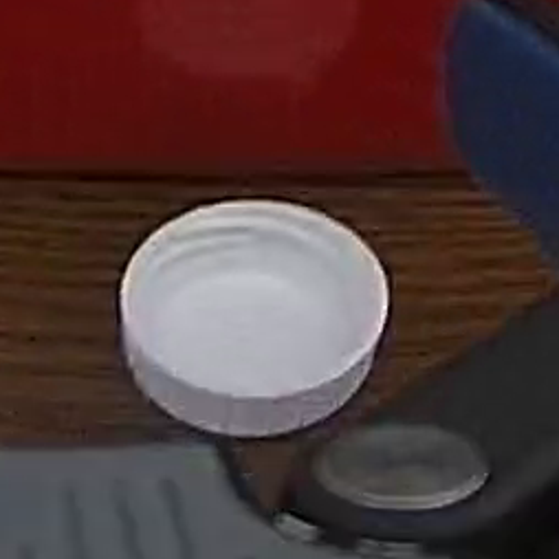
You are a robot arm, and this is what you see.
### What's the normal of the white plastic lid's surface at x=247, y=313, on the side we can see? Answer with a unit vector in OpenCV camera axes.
x=0.11, y=-0.63, z=-0.77

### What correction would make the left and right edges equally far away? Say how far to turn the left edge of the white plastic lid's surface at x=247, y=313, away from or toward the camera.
turn it away from the camera by 7 degrees

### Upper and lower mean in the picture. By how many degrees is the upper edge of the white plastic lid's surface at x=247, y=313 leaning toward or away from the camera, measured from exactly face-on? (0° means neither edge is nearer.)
away from the camera by 38 degrees

